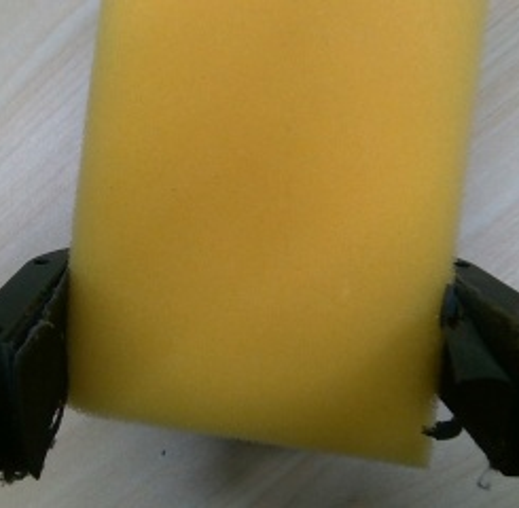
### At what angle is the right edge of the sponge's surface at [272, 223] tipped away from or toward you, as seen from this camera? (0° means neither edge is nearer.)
away by 3 deg

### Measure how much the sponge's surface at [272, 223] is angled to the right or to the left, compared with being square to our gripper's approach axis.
left by 5 deg

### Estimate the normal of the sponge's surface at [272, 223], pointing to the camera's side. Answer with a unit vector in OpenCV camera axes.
x=0.03, y=0.04, z=-1.00

